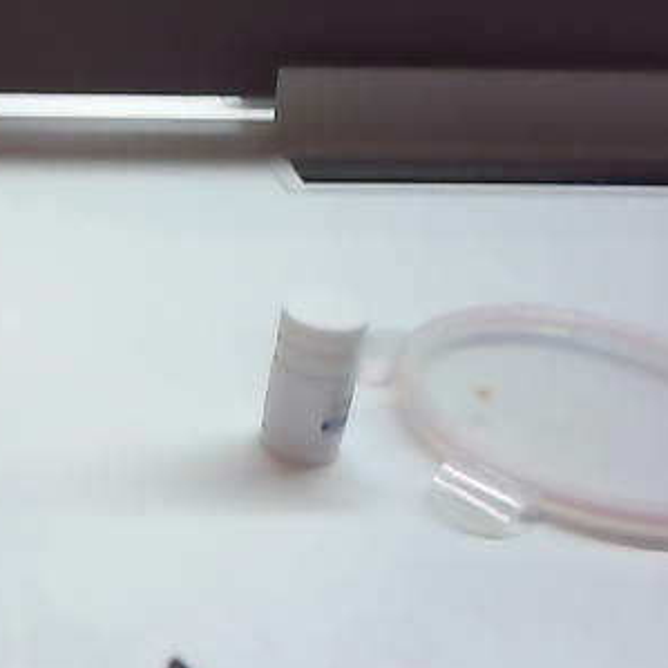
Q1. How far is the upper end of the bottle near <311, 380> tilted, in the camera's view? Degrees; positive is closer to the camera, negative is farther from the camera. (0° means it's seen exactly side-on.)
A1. 32

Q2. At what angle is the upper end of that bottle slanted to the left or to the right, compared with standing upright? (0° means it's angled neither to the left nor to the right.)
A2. 0°.

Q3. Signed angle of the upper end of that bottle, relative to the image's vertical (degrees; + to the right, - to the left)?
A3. 10

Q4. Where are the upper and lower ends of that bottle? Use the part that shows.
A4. <325, 298> and <296, 463>

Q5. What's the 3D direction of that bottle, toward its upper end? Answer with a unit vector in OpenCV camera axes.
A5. x=0.15, y=-0.86, z=-0.49

